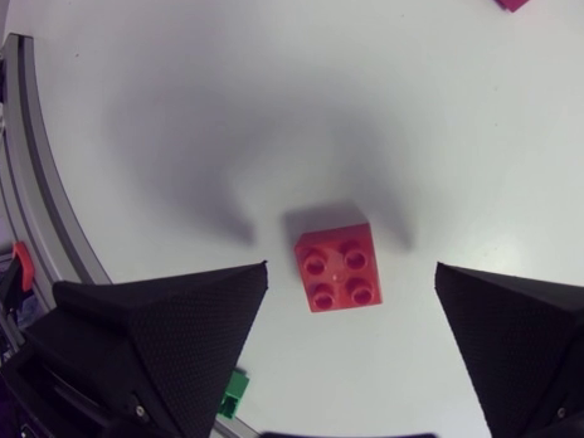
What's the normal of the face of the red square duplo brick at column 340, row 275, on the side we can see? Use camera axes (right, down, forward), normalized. x=-0.24, y=0.20, z=-0.95
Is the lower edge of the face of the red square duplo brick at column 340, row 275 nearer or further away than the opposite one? further away
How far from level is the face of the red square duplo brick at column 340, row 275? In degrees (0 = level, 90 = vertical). 3°
